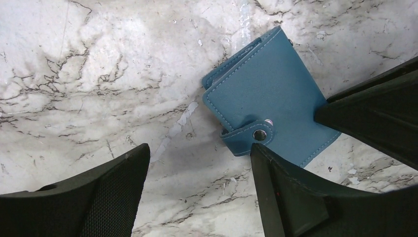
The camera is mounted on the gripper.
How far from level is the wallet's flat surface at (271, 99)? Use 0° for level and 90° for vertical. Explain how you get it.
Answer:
Normal (right, down, forward): [0.17, 0.25, -0.95]
Up: [0.12, 0.22, -0.97]
Result: 4 degrees
